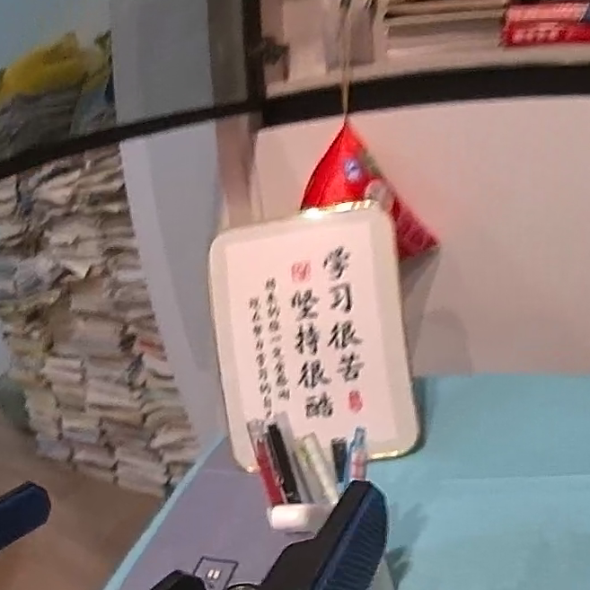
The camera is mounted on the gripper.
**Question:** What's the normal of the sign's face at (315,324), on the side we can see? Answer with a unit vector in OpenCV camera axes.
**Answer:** x=-0.25, y=-0.09, z=-0.96

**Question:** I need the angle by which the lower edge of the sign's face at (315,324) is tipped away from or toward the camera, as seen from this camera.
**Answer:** 2 degrees toward

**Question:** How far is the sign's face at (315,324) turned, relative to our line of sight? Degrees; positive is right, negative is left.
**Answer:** -12

